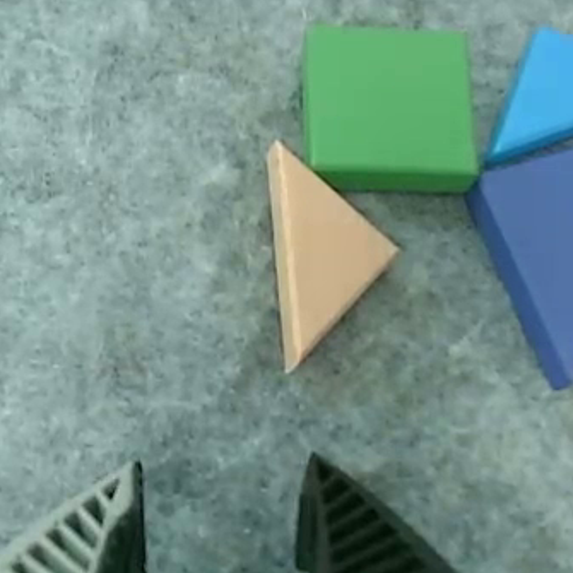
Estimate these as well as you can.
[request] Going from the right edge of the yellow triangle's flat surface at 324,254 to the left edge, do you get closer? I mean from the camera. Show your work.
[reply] Normal (right, down, forward): (0.22, -0.35, -0.91)
Result: Yep
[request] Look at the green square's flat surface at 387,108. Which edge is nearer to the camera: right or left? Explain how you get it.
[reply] Normal (right, down, forward): (0.14, -0.37, -0.92)
Result: The left edge
